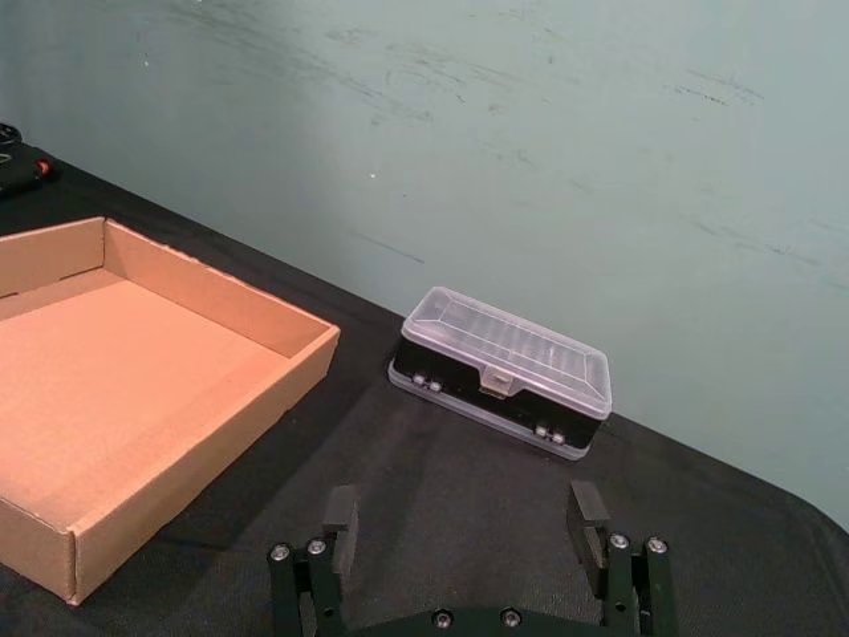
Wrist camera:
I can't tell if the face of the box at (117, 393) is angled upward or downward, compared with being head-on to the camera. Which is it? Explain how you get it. Normal (right, down, forward): [0.31, -0.85, -0.43]
Result: Upward
